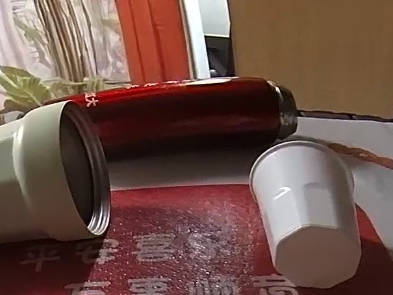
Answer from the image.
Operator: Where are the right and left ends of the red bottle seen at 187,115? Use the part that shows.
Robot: 297,110 and 77,131
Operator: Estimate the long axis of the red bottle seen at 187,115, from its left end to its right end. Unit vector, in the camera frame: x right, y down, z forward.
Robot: [0.98, -0.14, 0.15]
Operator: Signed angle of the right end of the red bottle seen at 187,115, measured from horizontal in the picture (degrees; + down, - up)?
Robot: -5
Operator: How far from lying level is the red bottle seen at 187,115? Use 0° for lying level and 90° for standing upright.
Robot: 1°.
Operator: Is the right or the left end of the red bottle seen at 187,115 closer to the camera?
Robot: The left end.
